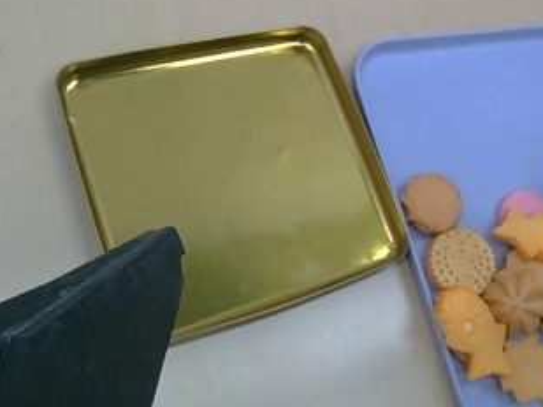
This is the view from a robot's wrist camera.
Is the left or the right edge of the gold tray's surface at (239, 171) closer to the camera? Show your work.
Normal (right, down, forward): x=0.19, y=-0.33, z=-0.92
Result: Left

